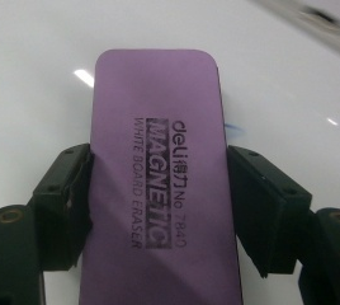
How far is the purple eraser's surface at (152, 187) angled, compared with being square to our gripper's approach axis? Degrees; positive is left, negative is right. 3
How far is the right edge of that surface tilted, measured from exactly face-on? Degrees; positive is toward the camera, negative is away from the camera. -3
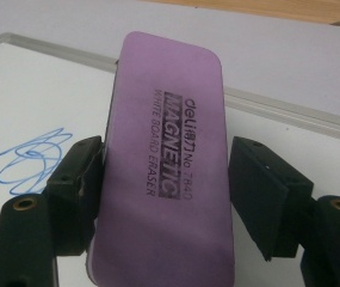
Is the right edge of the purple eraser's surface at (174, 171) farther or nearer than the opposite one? Farther
